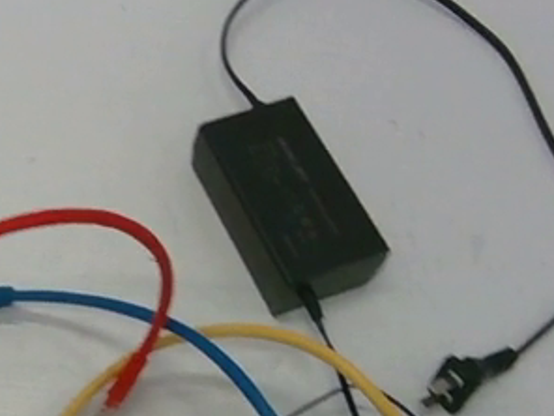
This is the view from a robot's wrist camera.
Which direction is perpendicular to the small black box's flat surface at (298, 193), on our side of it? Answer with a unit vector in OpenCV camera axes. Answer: (0.19, -0.55, -0.81)
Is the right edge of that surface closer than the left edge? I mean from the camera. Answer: no
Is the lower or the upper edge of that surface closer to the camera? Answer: the lower edge
